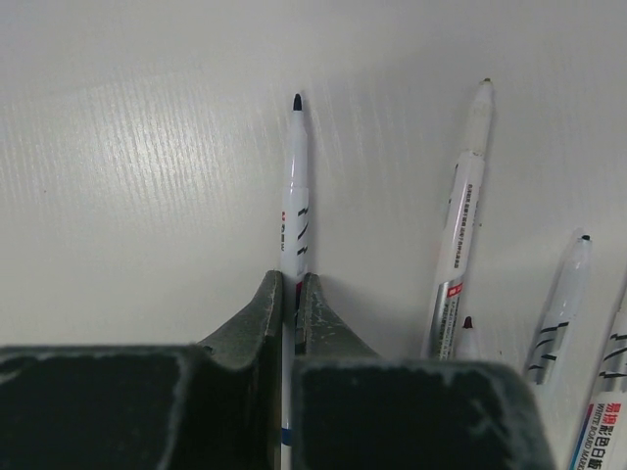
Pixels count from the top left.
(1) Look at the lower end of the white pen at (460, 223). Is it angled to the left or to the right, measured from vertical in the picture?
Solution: Left.
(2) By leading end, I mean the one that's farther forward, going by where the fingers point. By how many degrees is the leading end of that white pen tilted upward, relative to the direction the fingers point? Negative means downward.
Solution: 42
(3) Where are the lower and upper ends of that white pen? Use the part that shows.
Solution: (434, 359) and (487, 78)
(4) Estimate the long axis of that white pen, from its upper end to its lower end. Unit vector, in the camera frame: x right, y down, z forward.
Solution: [-0.18, 0.98, 0.02]
